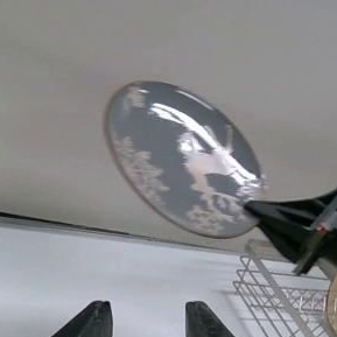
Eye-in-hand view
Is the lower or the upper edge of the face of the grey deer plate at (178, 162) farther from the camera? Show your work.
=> Normal (right, down, forward): x=0.52, y=-0.52, z=-0.68
Result: upper
